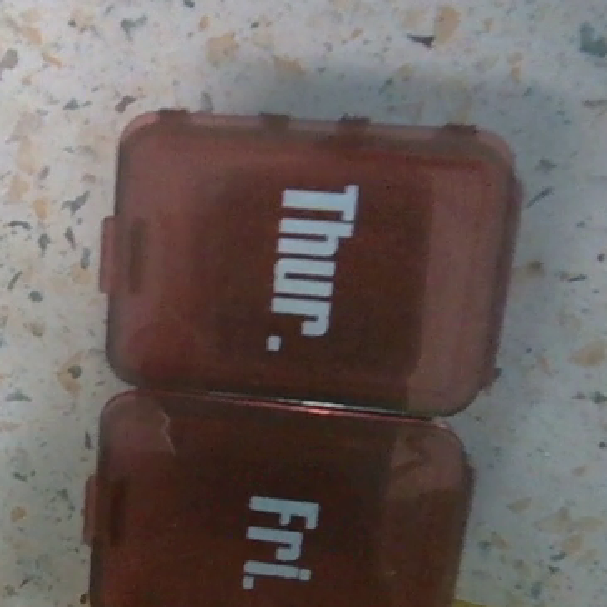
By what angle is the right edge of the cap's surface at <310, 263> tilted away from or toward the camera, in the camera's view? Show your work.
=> Normal (right, down, forward): [0.04, 0.04, -1.00]
Result: 3° away
